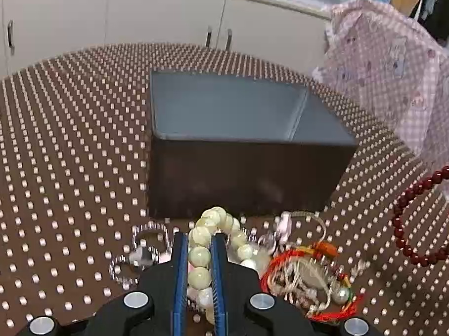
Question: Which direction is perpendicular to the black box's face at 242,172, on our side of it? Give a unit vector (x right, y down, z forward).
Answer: (0.23, 0.65, -0.73)

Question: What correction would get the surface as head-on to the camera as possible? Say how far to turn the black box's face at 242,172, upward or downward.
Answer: turn it up by 43°

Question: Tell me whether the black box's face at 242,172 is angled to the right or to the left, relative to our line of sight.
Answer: right

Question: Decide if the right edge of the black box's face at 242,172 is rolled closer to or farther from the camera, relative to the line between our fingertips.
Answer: farther

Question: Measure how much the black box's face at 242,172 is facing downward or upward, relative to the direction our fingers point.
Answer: down by 25°

